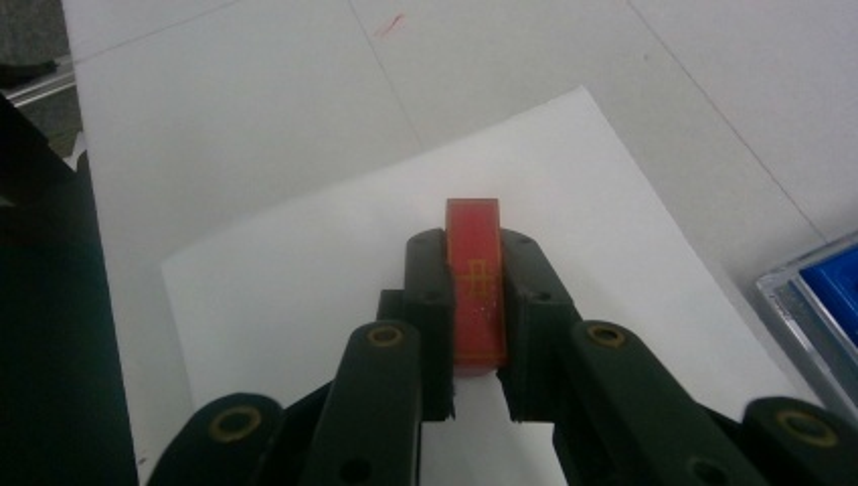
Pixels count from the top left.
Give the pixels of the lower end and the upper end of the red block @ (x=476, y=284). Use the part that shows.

(x=483, y=373) and (x=468, y=198)

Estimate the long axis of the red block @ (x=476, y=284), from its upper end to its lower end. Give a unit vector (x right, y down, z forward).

x=0.04, y=0.93, z=-0.36

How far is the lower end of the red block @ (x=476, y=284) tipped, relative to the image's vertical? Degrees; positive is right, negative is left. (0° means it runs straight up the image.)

5

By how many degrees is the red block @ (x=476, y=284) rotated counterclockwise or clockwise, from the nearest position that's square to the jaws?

3 degrees counterclockwise

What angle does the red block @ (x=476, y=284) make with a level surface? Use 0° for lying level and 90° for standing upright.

1 degree

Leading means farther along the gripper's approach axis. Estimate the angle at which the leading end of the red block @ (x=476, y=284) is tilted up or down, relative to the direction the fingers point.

51 degrees up

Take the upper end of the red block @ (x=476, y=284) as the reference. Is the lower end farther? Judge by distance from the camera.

no

